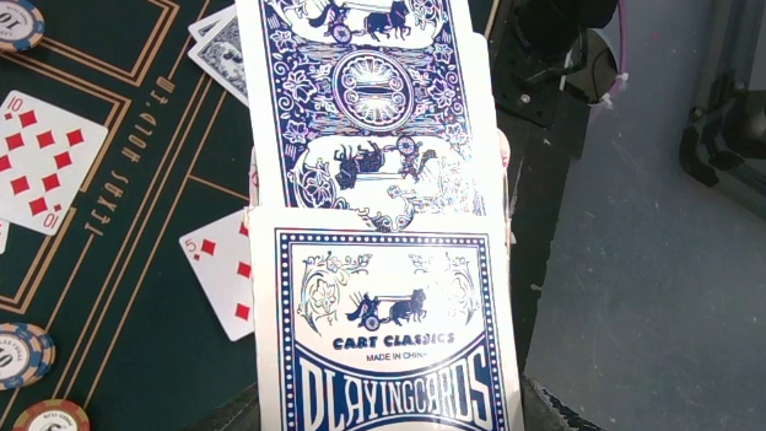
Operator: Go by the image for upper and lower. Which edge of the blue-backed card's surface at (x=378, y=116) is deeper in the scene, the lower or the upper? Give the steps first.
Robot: Normal (right, down, forward): (0.25, -0.30, -0.92)
Result: The upper edge.
